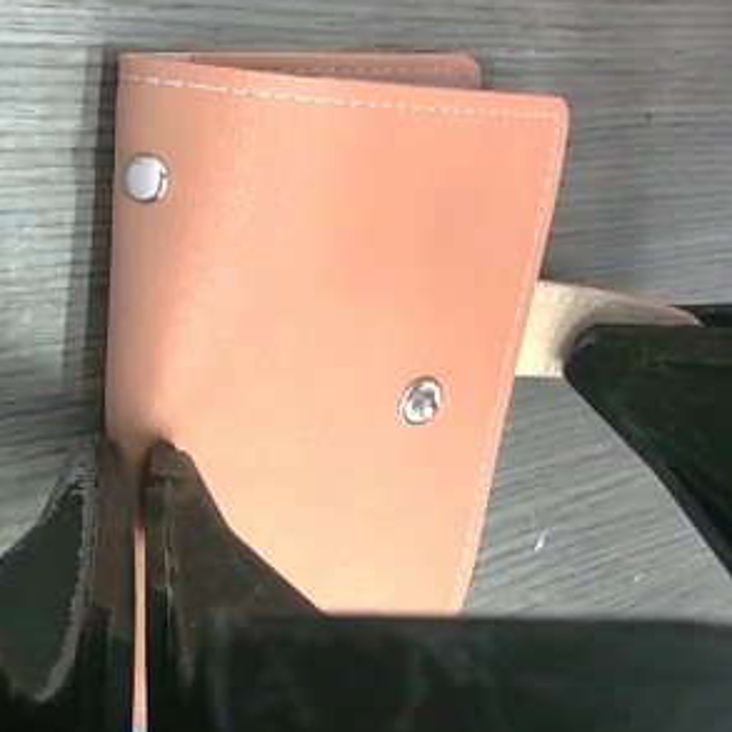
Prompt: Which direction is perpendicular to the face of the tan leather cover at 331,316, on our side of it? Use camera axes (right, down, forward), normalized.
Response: x=0.61, y=0.33, z=-0.72

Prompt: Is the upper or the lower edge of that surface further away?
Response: Lower.

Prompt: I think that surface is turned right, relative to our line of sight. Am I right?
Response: Yes.

